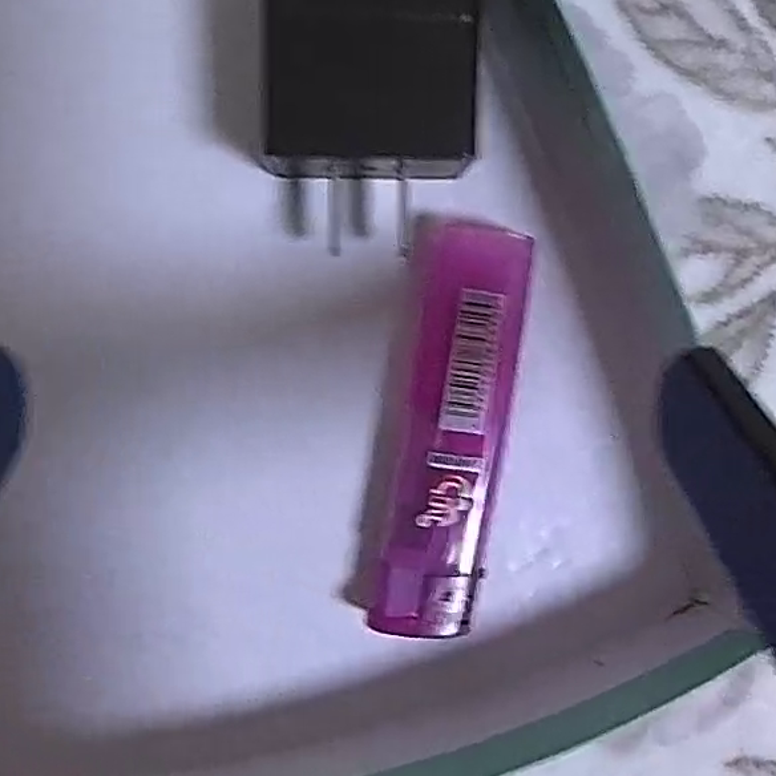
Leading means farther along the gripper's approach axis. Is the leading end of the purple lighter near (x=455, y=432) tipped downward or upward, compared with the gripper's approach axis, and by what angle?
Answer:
Upward by 60°.
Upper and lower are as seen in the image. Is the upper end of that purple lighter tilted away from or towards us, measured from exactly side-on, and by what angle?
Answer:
Towards us by 6°.
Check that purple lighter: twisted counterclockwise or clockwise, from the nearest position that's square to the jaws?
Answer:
Clockwise.
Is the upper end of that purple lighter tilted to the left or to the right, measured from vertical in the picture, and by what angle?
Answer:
To the right by 9°.
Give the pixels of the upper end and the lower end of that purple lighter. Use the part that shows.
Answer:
(x=485, y=223) and (x=417, y=637)
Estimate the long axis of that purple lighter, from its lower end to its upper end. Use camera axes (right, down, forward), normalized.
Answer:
(0.15, -0.99, -0.06)
